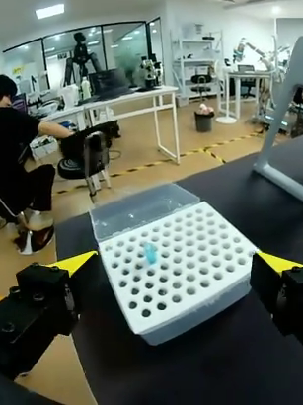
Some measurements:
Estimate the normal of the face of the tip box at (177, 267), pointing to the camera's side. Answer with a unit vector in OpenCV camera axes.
[-0.12, -0.79, -0.61]

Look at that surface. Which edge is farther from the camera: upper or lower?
upper

